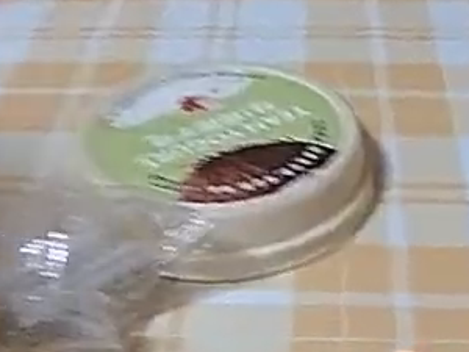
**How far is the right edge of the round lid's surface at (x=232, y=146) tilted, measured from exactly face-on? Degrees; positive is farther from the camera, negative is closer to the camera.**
-3

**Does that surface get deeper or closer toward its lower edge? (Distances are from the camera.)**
Closer.

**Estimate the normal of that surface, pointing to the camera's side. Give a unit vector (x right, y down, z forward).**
(-0.03, -0.82, -0.57)

